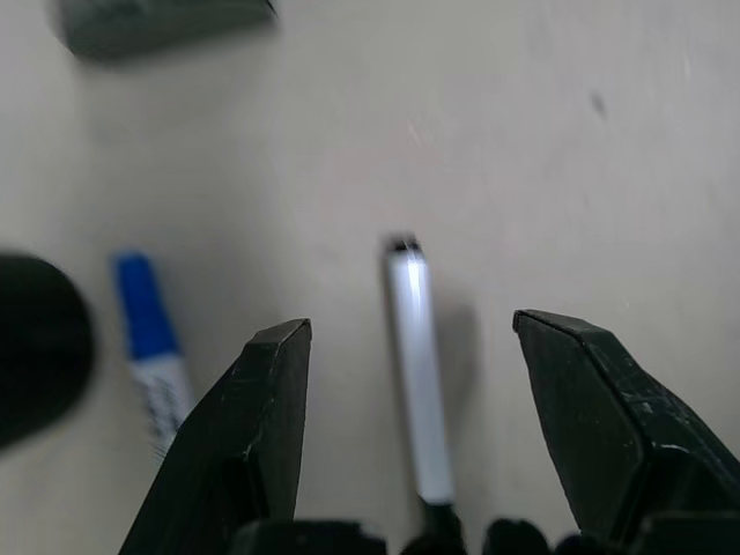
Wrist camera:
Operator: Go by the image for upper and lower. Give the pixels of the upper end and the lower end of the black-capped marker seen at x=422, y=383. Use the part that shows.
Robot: x=402, y=235 and x=444, y=553
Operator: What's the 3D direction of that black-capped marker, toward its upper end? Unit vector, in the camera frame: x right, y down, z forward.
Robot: [-0.13, -0.99, -0.02]
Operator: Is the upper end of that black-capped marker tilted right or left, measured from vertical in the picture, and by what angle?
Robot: 7° left
